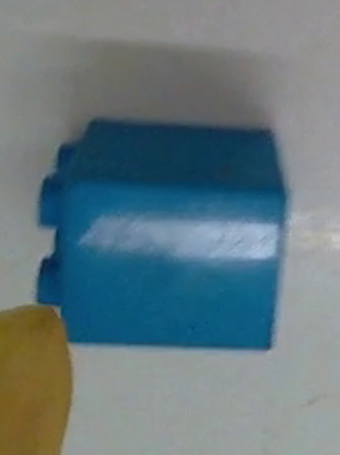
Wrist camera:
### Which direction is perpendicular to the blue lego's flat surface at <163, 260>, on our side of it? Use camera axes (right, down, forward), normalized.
[-0.02, 0.44, -0.90]

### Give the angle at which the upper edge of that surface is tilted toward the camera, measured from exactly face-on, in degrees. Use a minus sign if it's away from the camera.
28

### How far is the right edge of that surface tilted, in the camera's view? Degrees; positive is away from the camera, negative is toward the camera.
-2

